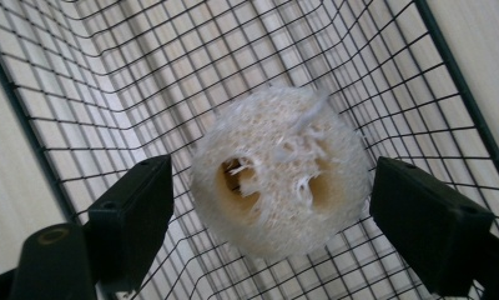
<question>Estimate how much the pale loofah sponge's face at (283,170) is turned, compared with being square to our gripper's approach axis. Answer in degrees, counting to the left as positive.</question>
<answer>2</answer>
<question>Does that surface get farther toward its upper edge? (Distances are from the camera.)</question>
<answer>no</answer>
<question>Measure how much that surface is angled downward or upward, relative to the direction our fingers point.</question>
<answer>5 degrees up</answer>
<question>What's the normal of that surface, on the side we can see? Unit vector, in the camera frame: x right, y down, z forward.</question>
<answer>x=-0.01, y=0.22, z=-0.98</answer>
